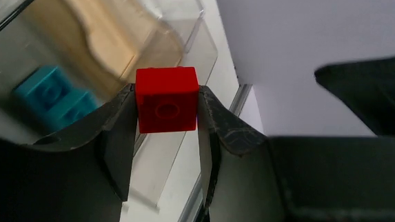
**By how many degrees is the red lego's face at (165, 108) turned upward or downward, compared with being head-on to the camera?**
Down by 45°

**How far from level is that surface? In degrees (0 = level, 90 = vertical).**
59°

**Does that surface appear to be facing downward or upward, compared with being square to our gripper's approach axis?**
Up

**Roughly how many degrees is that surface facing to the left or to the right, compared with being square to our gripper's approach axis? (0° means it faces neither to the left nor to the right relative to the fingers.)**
Right by 4°

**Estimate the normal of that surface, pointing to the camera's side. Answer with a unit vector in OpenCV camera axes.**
[0.11, 0.71, -0.70]

